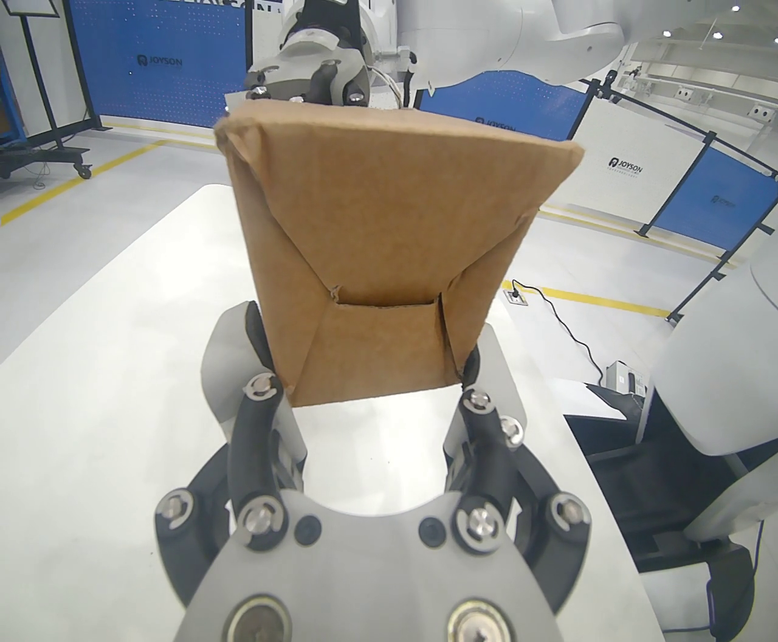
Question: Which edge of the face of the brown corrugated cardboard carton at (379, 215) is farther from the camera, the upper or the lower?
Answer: lower

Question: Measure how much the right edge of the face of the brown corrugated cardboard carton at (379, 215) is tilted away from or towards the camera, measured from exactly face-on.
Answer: 11 deg away

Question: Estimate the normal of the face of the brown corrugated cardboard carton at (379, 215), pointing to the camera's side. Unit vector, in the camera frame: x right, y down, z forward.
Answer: [0.20, 0.66, -0.72]

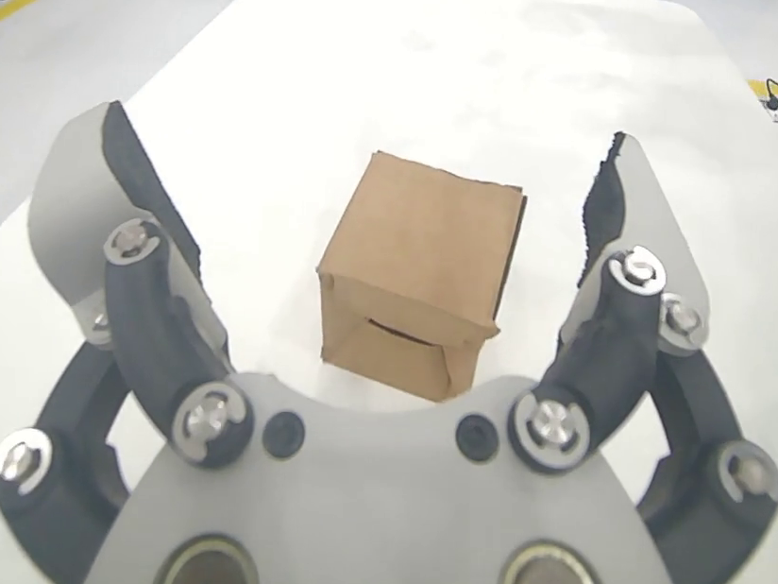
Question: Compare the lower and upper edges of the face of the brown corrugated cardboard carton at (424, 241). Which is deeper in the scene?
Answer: upper

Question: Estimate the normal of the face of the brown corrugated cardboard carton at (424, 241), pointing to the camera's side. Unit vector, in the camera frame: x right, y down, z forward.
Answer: [0.03, -0.48, -0.88]

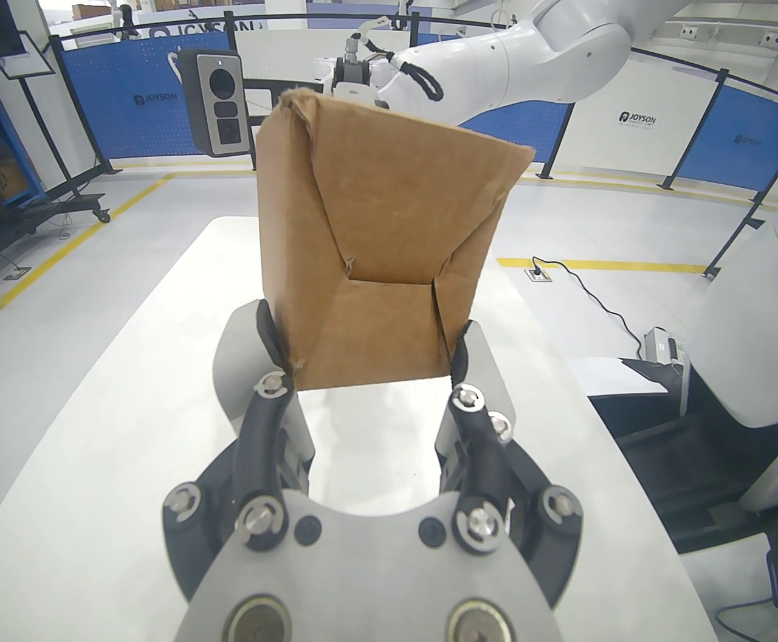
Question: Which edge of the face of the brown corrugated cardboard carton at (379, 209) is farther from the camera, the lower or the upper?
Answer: lower

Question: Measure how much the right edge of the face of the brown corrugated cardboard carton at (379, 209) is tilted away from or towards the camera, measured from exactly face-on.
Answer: 15 deg away

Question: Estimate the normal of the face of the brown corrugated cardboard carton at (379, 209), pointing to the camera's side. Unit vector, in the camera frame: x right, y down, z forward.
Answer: [0.27, 0.54, -0.79]

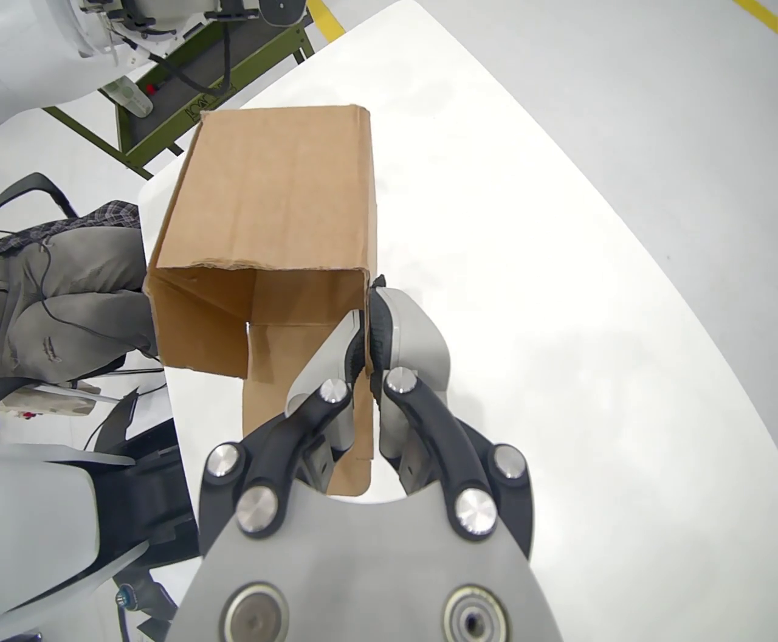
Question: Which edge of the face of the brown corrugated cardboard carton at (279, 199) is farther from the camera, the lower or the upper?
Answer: upper

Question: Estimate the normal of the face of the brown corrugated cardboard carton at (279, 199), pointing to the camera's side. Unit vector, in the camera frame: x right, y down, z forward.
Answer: [0.03, -0.23, -0.97]

